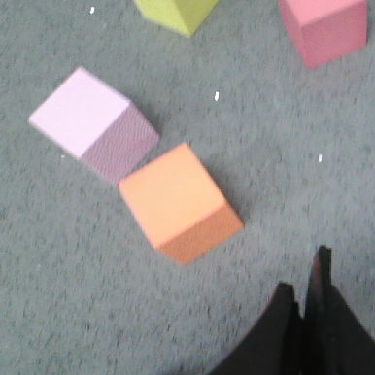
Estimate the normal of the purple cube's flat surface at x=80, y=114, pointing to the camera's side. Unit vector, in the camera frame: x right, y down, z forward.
(-0.34, -0.39, -0.86)

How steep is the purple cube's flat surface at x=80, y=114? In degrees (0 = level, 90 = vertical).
1 degree

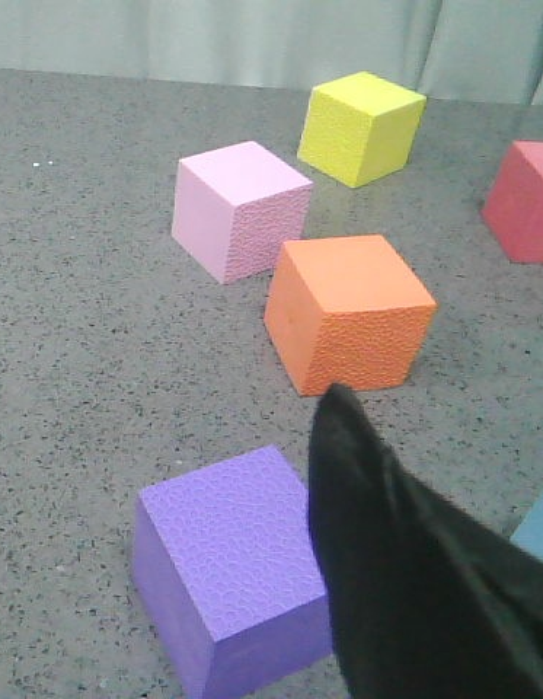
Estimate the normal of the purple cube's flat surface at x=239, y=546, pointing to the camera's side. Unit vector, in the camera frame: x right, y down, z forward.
(0.17, -0.73, -0.66)

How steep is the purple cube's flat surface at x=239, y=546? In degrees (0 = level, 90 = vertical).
0 degrees

